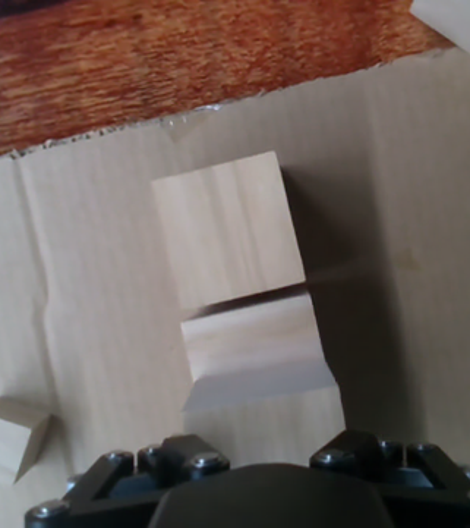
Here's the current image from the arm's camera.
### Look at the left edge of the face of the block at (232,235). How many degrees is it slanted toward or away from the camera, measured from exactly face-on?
5° away

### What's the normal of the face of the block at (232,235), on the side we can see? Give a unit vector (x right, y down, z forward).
(-0.09, 0.03, -1.00)

